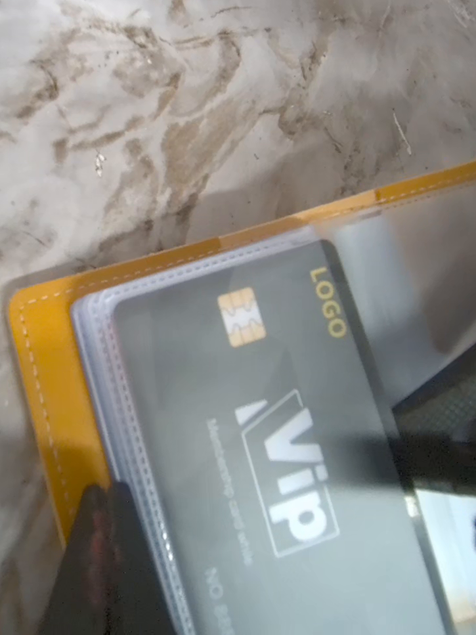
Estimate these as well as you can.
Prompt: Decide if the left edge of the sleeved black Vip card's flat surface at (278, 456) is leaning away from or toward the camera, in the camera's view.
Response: toward the camera

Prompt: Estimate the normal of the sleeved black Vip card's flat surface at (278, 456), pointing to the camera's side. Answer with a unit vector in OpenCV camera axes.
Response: (0.38, -0.01, -0.92)

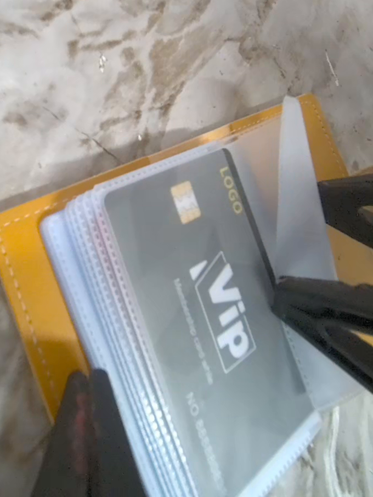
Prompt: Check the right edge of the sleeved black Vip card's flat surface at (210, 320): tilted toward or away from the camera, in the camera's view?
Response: away from the camera

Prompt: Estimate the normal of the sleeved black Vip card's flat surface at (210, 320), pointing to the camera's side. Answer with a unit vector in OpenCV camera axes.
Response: (0.66, -0.07, -0.75)

